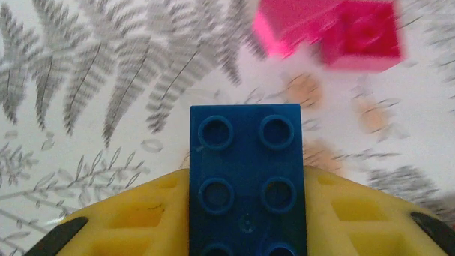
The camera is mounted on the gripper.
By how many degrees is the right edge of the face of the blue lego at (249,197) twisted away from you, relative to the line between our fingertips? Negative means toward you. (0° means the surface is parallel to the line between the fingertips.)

1

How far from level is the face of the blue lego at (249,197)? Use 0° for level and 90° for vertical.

8 degrees

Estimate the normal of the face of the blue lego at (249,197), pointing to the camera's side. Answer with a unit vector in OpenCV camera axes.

(-0.04, 0.01, -1.00)

